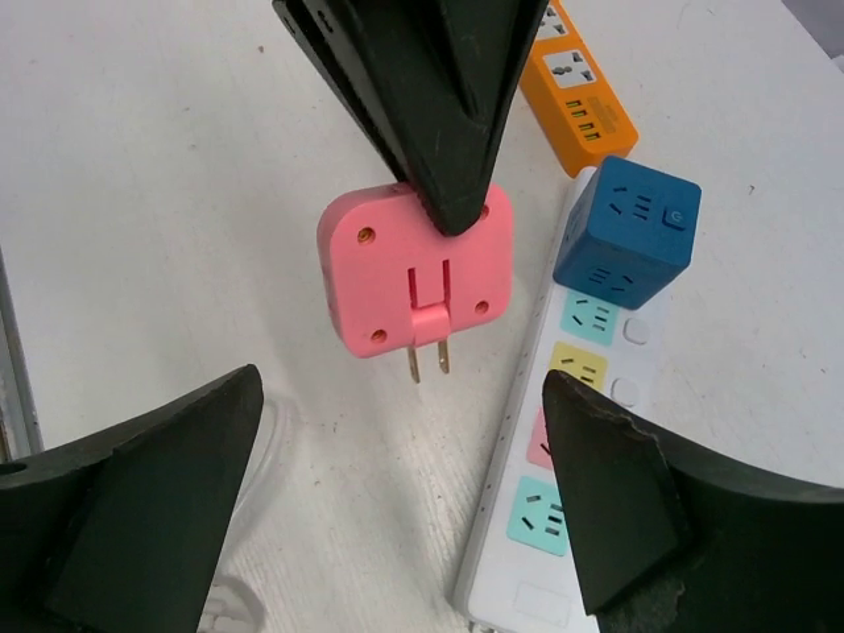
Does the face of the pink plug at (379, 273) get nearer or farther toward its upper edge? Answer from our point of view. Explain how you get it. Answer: Normal (right, down, forward): (0.40, 0.43, -0.81)
Result: Nearer
